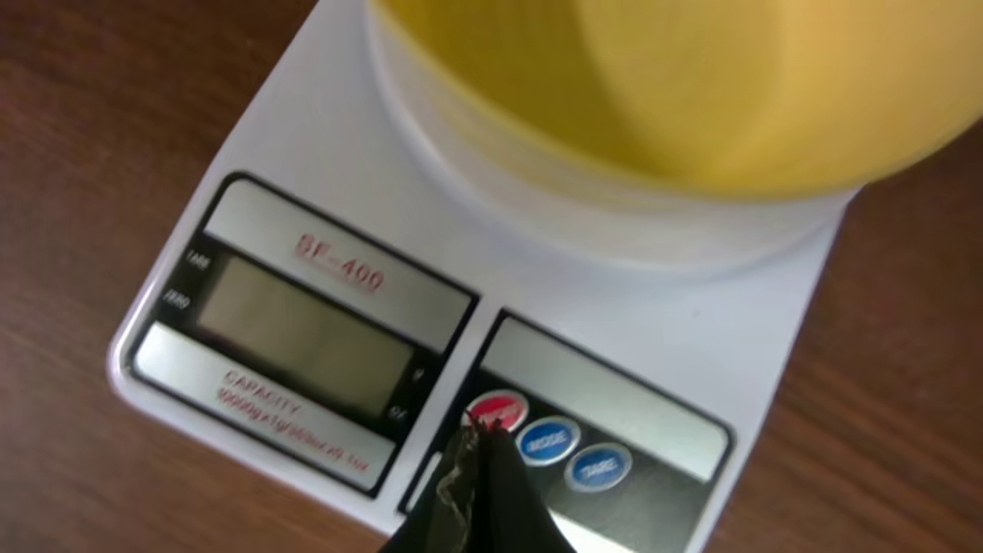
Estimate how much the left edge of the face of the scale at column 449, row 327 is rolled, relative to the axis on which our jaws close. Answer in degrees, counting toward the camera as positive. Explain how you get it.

Normal (right, down, forward): (0.06, -0.05, -1.00)
Line between the fingertips: (1.00, 0.01, 0.00)
Result: 3

